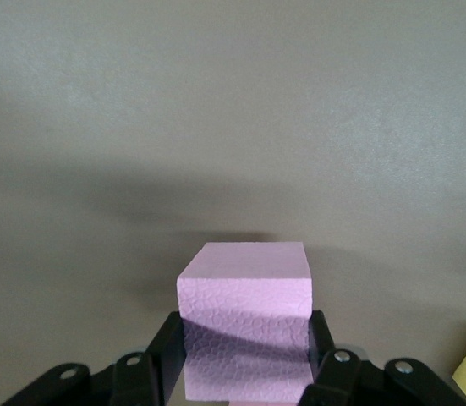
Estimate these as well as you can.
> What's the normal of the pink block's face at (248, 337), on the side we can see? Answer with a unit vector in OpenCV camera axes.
x=-0.14, y=0.16, z=-0.98
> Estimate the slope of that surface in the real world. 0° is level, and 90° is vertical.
2 degrees
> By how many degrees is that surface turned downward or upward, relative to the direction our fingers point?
down by 3 degrees
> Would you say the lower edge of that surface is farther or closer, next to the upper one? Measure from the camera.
farther
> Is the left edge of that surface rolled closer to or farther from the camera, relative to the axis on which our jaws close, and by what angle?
farther by 2 degrees
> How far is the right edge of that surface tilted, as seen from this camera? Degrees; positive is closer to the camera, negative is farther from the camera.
6
